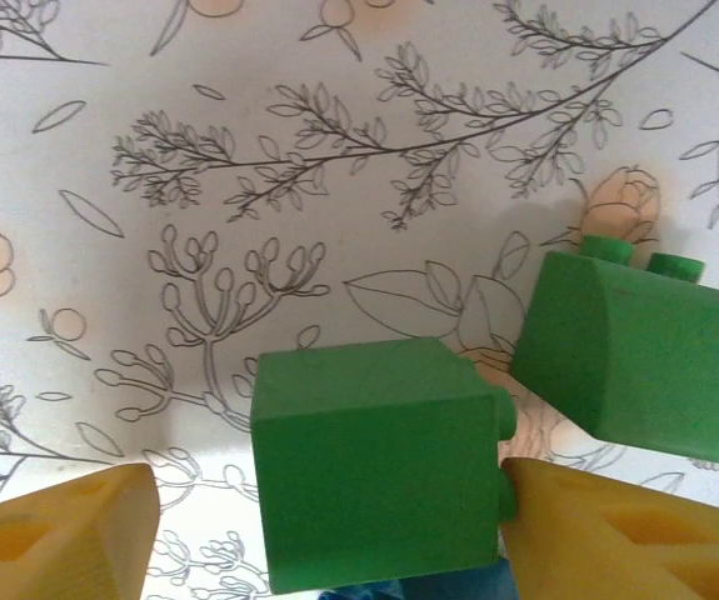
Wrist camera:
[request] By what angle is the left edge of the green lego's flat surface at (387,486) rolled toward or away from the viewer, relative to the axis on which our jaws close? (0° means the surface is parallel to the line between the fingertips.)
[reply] toward by 3 deg
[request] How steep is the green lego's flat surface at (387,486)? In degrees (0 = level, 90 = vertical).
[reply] 3 deg
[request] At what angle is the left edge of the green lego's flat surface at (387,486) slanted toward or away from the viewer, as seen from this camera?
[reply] toward by 11 deg
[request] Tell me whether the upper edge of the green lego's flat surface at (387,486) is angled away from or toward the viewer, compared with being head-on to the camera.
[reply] toward
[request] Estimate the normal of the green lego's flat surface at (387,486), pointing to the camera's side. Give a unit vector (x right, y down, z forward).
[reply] (0.13, 0.14, -0.98)
